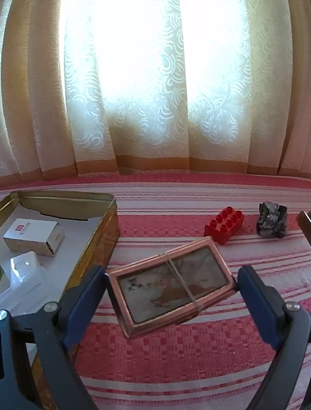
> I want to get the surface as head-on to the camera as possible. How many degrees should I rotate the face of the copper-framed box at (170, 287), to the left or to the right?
turn it to the left by 7 degrees
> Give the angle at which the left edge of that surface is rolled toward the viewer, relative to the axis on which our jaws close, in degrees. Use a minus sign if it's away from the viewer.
7
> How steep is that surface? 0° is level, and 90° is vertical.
22 degrees
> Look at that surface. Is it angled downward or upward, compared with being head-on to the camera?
upward
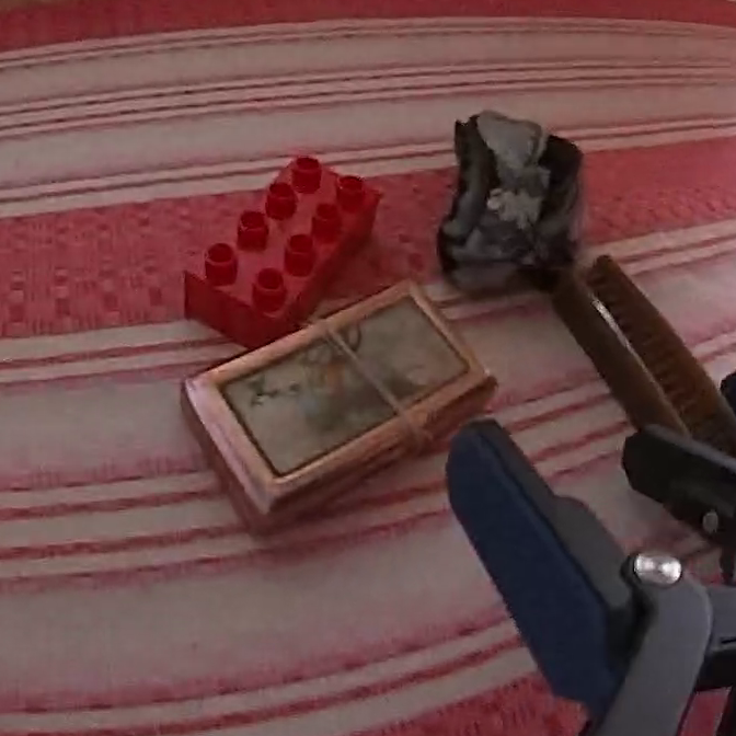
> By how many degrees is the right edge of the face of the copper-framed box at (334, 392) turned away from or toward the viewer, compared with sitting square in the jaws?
toward the viewer by 2 degrees
